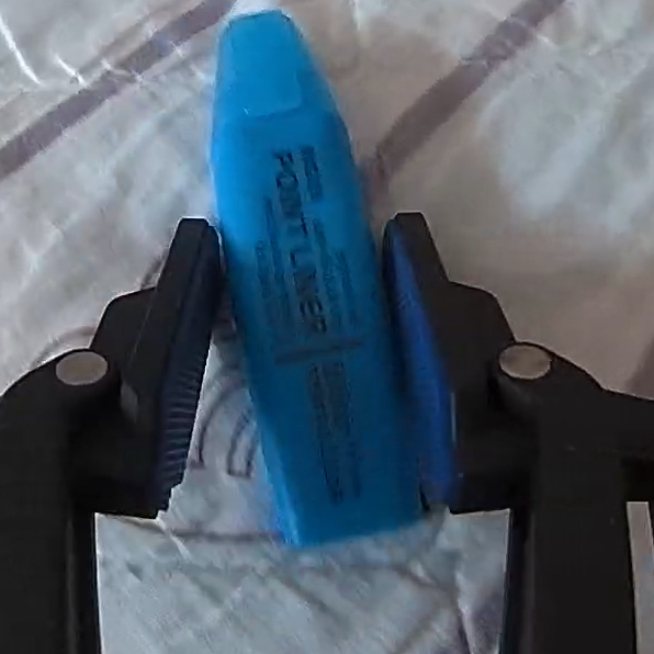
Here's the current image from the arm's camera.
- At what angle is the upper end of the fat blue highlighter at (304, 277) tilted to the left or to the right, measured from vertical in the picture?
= left by 10°
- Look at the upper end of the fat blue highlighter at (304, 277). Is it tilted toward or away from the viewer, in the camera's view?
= away
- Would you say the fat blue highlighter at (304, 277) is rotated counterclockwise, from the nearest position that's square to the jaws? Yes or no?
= yes
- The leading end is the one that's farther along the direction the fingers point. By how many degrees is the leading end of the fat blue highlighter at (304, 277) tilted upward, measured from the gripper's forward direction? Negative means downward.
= 46
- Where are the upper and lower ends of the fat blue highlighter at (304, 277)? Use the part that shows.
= (260, 9) and (351, 541)
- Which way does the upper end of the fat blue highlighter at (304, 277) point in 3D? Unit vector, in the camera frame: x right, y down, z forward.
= (-0.17, -0.98, 0.09)
